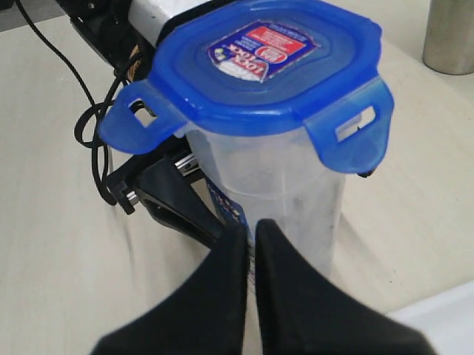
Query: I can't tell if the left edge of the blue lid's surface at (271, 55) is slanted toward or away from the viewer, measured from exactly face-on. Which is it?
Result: Away.
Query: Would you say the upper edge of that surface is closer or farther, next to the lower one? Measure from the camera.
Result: Farther.
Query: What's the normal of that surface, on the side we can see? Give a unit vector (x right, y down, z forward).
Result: [-0.15, -0.65, -0.75]
